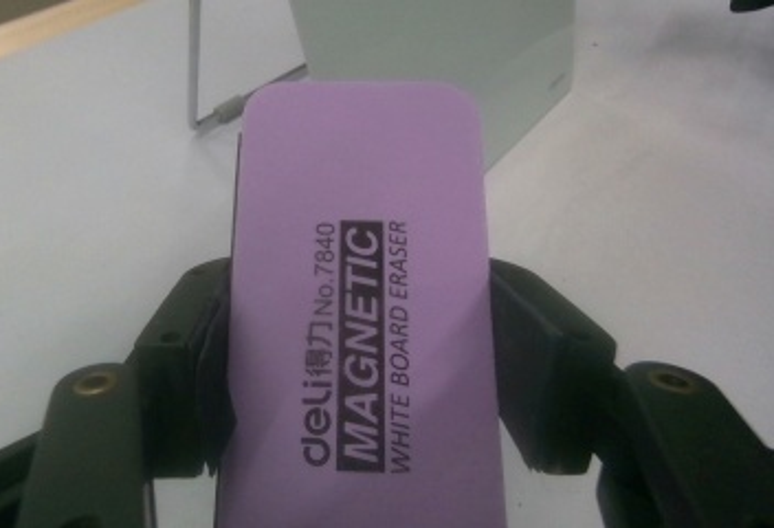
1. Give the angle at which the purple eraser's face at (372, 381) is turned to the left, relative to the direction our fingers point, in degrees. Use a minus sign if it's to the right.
-1
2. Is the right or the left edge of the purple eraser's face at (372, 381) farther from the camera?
Right
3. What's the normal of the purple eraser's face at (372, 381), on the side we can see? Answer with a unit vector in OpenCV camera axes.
x=0.17, y=-0.11, z=-0.98
